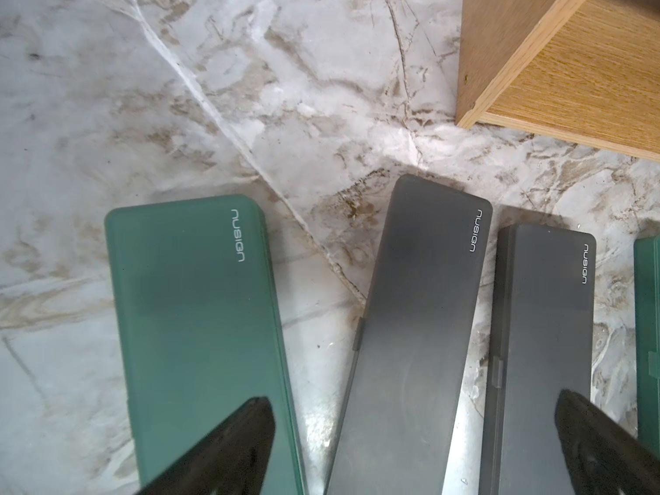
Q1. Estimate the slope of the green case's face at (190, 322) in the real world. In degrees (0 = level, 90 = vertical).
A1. 0°

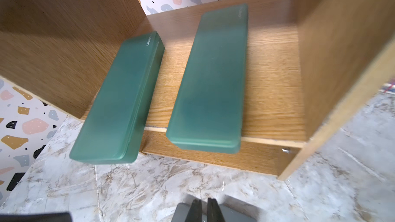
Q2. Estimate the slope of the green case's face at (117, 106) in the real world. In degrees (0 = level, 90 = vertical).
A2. 1°

